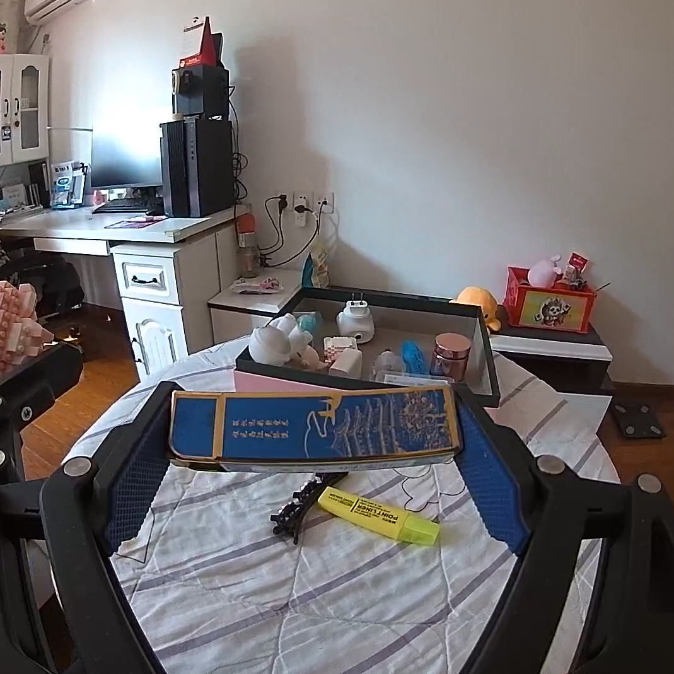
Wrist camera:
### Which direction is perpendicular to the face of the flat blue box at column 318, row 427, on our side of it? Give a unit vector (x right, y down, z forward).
x=0.04, y=-0.52, z=-0.85

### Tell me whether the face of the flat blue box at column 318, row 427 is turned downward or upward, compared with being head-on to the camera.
Up.

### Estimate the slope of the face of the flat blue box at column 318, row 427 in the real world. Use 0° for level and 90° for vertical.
31°.

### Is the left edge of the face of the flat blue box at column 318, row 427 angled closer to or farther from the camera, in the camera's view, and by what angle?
0°.

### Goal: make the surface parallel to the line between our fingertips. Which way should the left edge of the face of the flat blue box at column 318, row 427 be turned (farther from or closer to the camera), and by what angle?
Turn it 1° closer to the camera.

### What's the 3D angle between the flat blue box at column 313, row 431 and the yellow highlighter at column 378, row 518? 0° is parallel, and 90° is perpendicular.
33°.

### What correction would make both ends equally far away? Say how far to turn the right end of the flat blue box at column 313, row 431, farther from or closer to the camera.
0°.

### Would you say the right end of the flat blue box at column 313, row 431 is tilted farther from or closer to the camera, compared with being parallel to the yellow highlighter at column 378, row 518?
Farther.

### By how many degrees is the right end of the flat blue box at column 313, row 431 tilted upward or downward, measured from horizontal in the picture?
2° up.

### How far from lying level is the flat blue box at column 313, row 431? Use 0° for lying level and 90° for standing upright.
1°.

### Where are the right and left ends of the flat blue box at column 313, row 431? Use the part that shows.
column 458, row 419 and column 168, row 428

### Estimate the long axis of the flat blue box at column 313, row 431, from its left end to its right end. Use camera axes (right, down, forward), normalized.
x=1.00, y=-0.03, z=0.07

